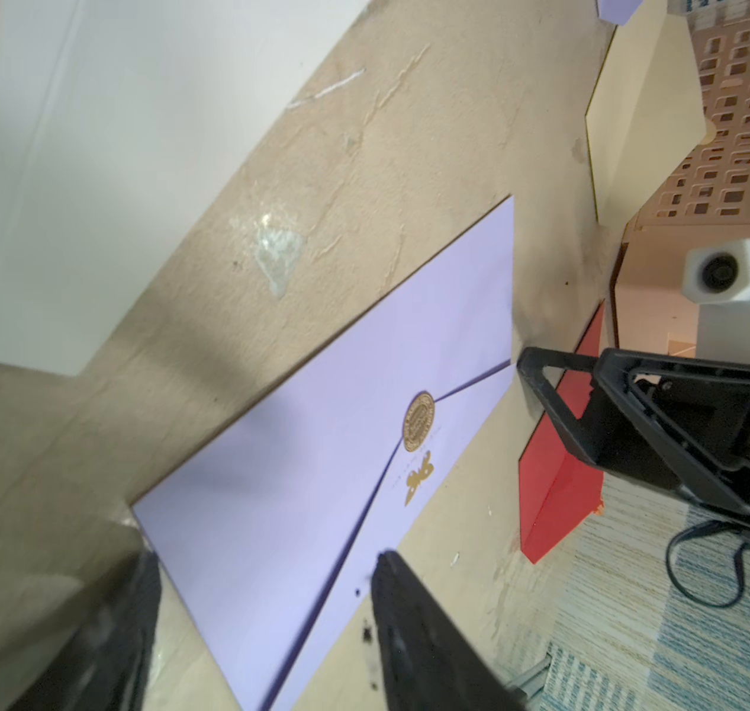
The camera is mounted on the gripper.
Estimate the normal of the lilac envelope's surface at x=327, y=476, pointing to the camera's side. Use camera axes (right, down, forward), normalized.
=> x=0.81, y=0.20, z=-0.55
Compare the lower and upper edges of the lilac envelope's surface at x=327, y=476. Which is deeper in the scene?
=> The lower edge
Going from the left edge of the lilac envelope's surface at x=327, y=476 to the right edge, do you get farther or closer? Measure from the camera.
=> Farther
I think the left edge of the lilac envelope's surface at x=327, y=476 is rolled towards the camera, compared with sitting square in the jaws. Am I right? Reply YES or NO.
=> YES
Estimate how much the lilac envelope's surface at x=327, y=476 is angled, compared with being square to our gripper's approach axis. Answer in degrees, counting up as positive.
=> 12
